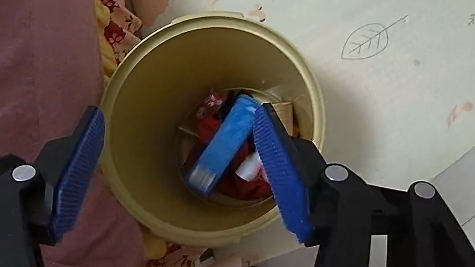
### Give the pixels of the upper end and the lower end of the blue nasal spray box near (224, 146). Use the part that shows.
(253, 99) and (194, 191)

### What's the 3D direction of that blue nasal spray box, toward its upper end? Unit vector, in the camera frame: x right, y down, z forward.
(0.51, -0.85, -0.08)

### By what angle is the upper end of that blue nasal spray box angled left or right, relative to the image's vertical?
32° right.

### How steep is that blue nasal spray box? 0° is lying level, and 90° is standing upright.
4°.

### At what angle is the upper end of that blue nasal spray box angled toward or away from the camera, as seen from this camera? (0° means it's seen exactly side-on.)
8° toward the camera.

